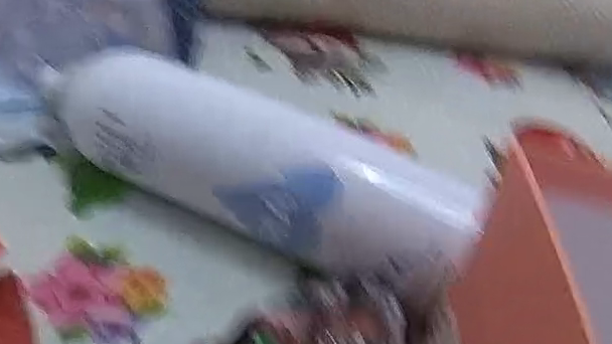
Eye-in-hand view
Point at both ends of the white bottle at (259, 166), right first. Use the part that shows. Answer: (467, 265) and (44, 83)
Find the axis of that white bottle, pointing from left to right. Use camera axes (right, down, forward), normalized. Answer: (0.89, 0.38, -0.24)
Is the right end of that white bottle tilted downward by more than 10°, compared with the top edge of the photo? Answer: yes
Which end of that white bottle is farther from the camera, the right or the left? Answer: left
